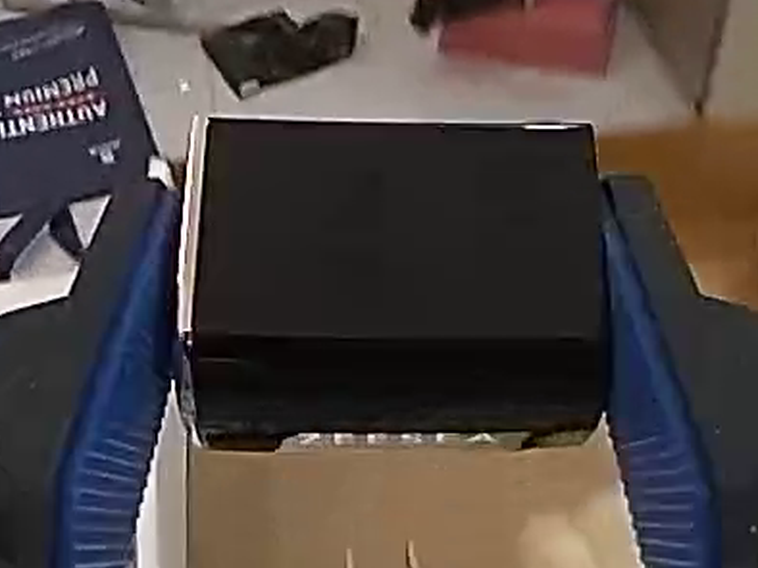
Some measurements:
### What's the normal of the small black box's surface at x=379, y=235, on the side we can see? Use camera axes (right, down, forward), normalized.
(0.07, -0.41, -0.91)

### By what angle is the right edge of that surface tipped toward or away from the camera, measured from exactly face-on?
Away from the camera by 4 deg.

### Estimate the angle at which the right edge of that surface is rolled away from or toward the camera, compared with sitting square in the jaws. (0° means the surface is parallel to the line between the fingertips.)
Away from the camera by 3 deg.

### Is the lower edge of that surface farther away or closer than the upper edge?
Closer.

